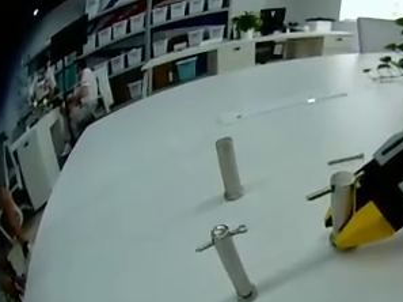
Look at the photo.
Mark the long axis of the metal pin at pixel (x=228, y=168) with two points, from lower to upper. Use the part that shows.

(x=235, y=199) and (x=223, y=137)

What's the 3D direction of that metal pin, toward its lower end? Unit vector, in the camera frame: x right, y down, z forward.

[0.24, 0.90, 0.35]

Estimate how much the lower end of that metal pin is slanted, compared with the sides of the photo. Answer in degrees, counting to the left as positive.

-11

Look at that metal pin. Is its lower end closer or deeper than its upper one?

deeper

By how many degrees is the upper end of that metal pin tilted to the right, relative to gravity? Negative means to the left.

0

